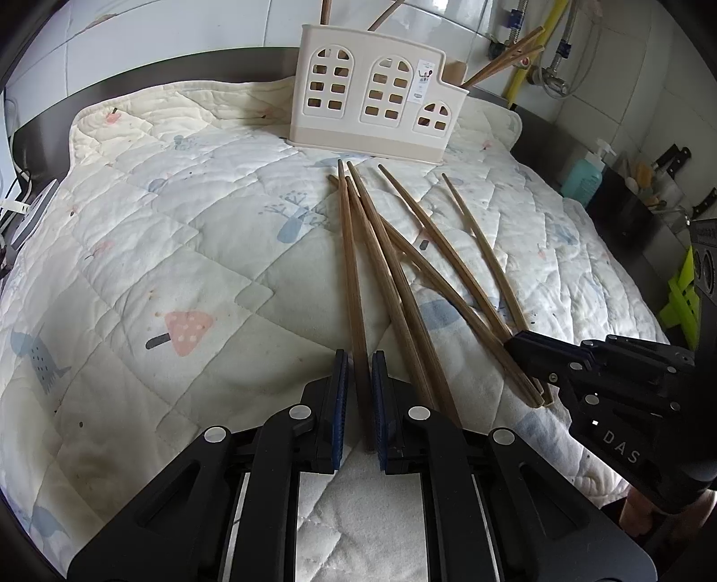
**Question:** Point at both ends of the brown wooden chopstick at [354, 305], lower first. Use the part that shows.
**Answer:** [370, 450] and [340, 159]

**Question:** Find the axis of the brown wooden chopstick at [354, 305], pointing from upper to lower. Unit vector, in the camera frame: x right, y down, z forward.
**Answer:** x=0.09, y=0.80, z=-0.59

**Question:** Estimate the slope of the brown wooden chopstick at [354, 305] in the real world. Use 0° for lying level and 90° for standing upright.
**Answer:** 1°.

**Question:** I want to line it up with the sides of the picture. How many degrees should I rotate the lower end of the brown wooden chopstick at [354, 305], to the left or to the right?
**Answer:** Turn it 6° to the left.

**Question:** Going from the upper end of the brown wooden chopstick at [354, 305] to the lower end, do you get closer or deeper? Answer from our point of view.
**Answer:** Closer.

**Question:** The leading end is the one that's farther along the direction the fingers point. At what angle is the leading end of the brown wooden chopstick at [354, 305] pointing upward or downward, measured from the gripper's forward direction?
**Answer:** 38° upward.

